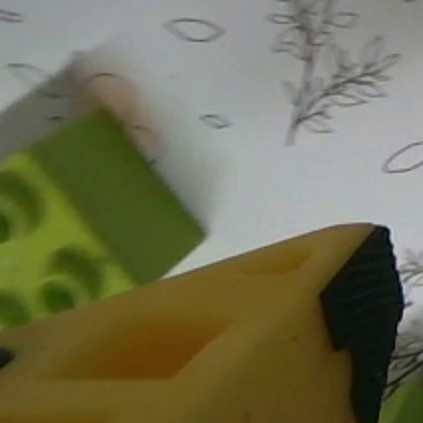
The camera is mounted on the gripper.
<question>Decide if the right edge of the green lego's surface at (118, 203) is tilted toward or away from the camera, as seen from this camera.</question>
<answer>Away.</answer>
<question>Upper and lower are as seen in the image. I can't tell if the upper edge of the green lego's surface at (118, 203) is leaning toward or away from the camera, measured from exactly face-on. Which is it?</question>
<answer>Away.</answer>
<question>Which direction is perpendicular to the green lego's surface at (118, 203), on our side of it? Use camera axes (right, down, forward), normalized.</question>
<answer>(0.62, -0.38, -0.69)</answer>
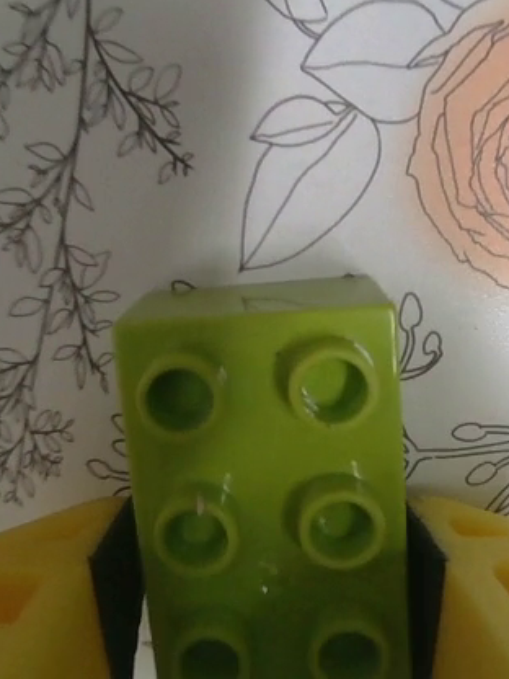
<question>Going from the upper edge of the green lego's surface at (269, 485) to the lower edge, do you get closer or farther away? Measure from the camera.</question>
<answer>Farther away.</answer>
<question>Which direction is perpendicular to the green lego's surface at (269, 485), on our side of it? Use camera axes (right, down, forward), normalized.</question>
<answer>(-0.02, 0.24, -0.97)</answer>
